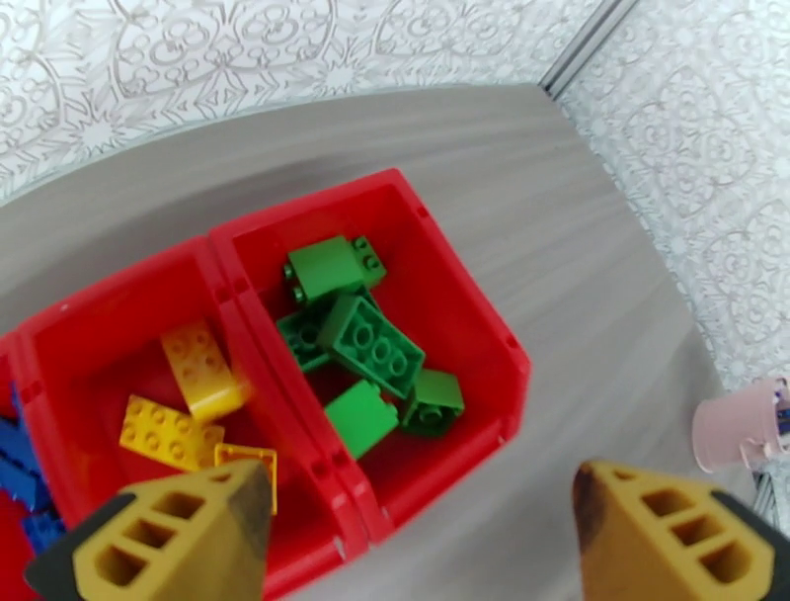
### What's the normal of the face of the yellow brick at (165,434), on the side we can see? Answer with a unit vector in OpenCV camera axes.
(0.31, -0.35, -0.89)

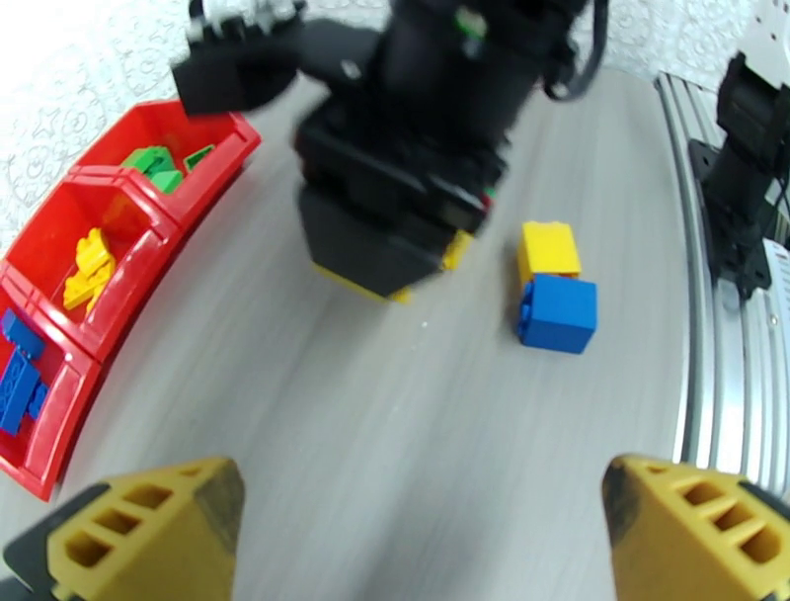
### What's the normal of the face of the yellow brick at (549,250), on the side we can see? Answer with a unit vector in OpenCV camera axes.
(-0.10, -0.55, -0.83)

